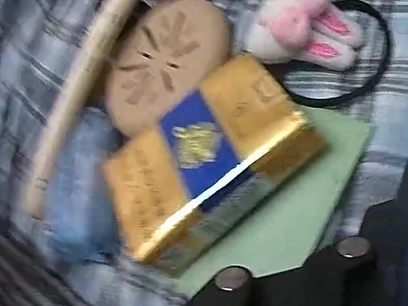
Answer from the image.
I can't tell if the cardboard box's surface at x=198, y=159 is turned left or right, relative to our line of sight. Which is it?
left
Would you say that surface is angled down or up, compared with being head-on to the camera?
up
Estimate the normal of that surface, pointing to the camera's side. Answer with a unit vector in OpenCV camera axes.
(-0.51, -0.50, -0.70)
